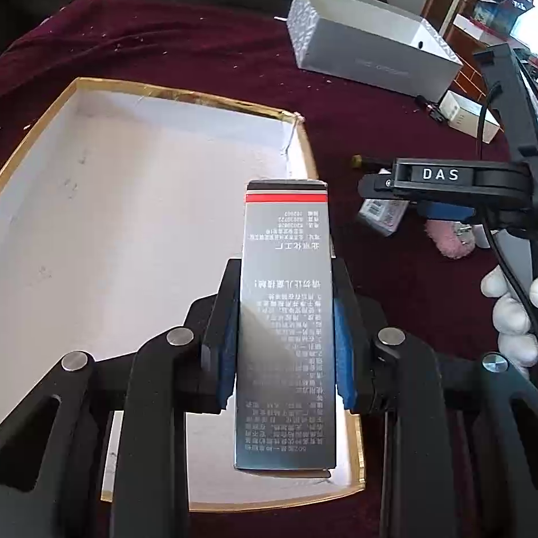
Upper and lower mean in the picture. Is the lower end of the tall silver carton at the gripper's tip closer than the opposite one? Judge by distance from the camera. yes
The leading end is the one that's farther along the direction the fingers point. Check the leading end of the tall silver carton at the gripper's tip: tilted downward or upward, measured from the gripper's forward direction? upward
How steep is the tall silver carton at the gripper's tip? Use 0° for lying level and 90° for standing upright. 13°
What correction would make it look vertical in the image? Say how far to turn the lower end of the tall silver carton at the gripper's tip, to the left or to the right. 0°
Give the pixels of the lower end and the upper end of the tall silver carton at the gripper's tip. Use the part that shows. <287, 473> and <287, 179>
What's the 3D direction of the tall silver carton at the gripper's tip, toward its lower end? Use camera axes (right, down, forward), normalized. [-0.02, 0.94, -0.34]
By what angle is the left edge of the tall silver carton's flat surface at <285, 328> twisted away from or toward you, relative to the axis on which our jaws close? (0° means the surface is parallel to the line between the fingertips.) 1° away from me
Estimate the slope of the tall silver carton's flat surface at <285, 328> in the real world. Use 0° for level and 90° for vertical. 22°
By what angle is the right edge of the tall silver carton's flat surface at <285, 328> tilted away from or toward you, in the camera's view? 0°
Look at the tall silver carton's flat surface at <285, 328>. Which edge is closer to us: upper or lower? the lower edge
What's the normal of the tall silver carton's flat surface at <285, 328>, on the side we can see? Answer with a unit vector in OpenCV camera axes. [-0.04, -0.34, -0.94]
